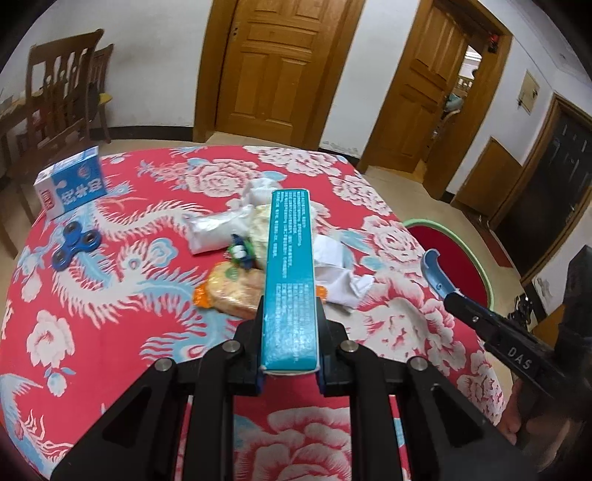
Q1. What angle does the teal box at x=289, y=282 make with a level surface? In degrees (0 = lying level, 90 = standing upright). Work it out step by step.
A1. Ends: lower x=289, y=374; upper x=290, y=189
Axis, upper to lower (right, down, forward): (0.01, 0.80, -0.60)
Up: (0.23, -0.69, -0.69)
Result: 8°.

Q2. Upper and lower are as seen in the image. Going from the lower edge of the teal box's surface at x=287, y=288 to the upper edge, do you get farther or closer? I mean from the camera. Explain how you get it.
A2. Normal (right, down, forward): (-0.03, -0.61, -0.80)
Result: Farther.

